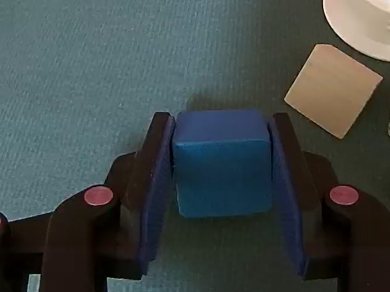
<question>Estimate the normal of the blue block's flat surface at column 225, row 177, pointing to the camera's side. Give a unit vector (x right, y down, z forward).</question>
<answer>x=-0.04, y=0.54, z=-0.84</answer>
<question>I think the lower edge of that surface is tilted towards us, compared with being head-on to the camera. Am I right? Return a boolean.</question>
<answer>False</answer>
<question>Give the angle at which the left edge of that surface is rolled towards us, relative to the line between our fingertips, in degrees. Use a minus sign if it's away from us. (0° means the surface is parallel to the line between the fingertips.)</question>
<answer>1</answer>
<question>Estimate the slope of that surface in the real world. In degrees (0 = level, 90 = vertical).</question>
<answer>57 degrees</answer>
